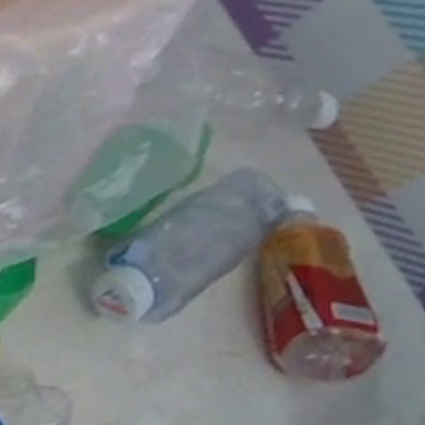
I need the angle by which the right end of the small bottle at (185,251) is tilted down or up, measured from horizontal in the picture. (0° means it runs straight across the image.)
37 degrees up
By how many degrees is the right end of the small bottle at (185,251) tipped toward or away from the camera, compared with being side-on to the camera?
49 degrees away
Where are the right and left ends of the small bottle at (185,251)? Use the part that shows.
(274,183) and (101,315)
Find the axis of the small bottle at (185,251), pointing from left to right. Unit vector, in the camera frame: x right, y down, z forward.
x=0.50, y=-0.40, z=0.77
